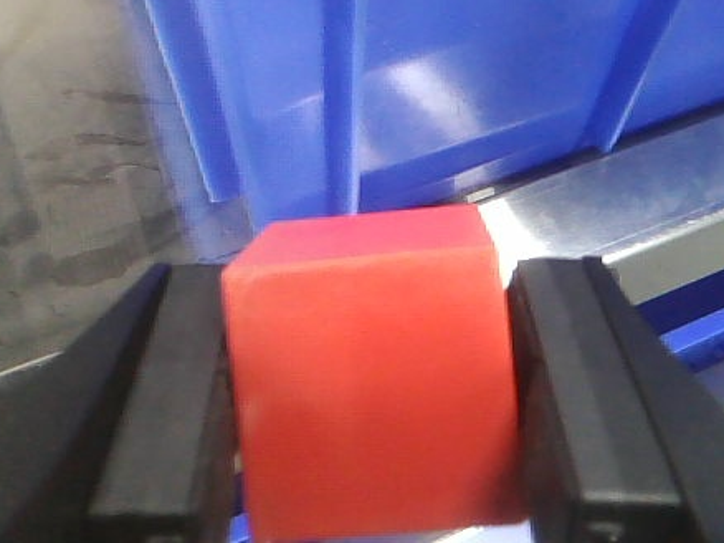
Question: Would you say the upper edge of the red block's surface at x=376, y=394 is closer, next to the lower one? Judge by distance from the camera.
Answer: yes

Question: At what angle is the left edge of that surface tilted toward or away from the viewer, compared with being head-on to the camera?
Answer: toward the viewer by 2°

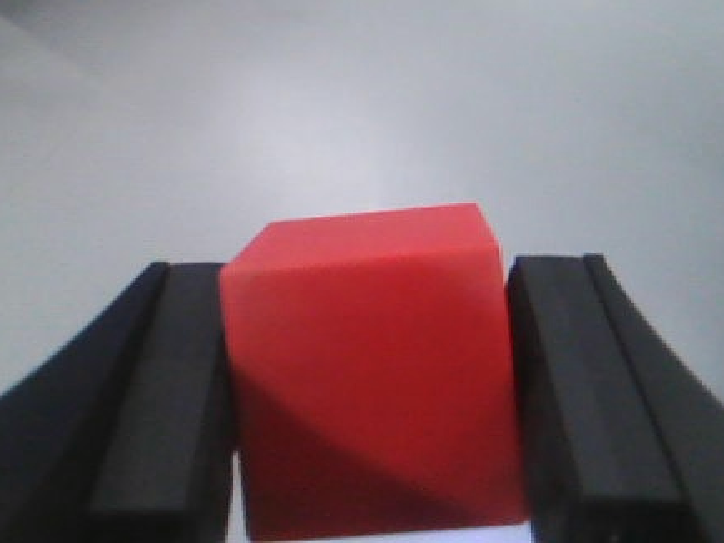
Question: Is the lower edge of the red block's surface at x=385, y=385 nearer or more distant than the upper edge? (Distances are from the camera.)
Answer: more distant

